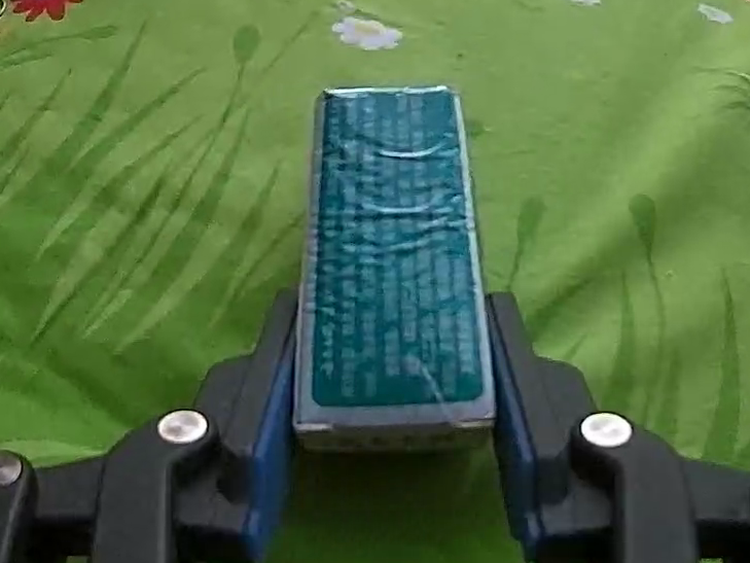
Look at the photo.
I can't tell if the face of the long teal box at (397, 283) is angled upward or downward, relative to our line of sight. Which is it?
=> Up.
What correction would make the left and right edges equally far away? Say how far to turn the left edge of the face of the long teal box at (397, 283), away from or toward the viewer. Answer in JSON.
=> {"turn": "toward", "degrees": 2}
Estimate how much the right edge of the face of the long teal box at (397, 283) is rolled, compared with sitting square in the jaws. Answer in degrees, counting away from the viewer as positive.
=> -2
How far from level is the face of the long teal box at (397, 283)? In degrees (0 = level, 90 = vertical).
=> 4°.
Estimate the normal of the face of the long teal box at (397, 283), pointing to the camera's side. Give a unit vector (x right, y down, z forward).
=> (-0.06, -0.42, -0.90)
